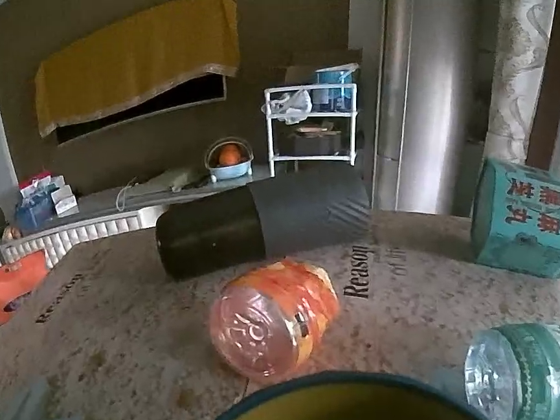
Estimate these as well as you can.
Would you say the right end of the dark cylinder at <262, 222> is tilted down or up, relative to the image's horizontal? Up.
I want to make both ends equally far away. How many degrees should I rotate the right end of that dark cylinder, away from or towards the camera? Turn it 3° towards the camera.
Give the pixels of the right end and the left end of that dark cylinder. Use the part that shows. <368, 199> and <159, 256>
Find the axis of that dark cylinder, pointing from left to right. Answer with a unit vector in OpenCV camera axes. (0.97, -0.23, 0.10)
